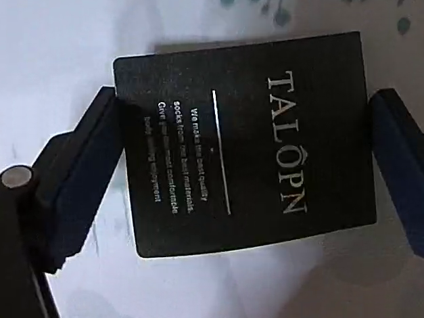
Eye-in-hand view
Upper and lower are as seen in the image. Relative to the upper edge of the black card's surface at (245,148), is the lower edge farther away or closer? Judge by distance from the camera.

farther away

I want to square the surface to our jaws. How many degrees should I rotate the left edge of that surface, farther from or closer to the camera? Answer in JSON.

{"turn": "farther", "degrees": 4}

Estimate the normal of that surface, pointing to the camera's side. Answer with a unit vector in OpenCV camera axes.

x=0.02, y=0.20, z=-0.98

